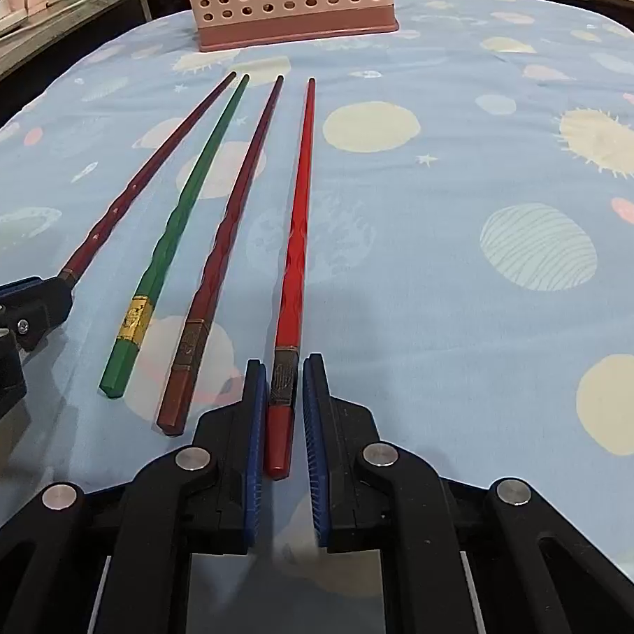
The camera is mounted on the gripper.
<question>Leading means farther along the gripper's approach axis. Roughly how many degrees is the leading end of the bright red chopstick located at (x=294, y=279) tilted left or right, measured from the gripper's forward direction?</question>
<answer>right by 6°</answer>
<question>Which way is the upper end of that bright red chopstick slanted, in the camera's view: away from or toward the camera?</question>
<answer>away</answer>
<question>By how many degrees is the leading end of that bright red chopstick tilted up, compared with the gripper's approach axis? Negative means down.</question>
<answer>34</answer>
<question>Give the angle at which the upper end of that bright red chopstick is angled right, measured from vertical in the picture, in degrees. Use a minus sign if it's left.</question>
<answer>5</answer>
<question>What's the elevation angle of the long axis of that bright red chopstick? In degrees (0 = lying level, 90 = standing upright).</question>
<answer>0°</answer>
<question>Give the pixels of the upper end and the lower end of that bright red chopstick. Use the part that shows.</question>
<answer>(x=311, y=79) and (x=274, y=479)</answer>
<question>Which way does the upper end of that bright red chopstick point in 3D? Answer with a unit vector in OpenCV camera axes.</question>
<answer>(0.04, -0.82, 0.58)</answer>
